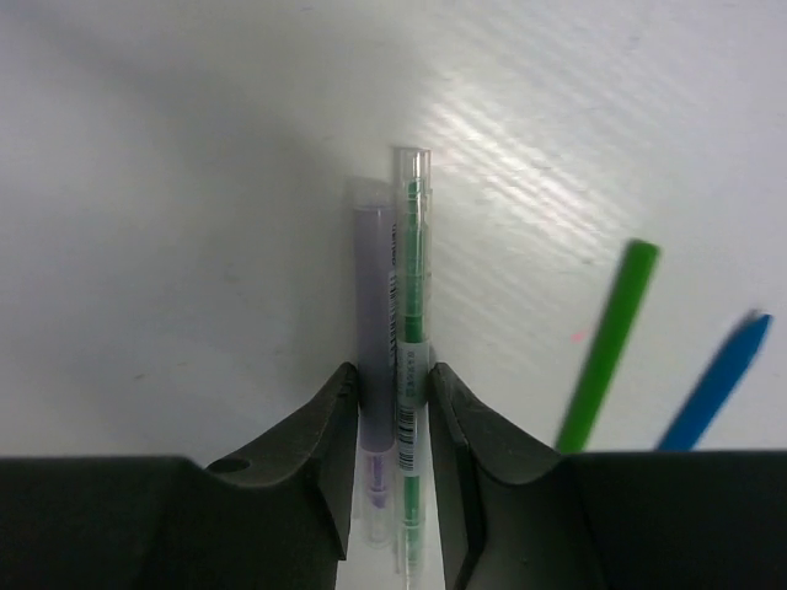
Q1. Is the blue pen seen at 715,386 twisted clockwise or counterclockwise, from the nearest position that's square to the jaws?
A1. clockwise

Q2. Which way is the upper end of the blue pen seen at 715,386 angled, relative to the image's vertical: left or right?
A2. right

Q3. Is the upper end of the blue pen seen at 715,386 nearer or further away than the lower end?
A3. nearer

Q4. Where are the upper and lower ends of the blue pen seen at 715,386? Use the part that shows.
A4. 764,312 and 669,457

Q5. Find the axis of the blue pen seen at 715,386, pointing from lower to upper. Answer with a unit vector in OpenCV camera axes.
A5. (0.35, -0.89, -0.29)

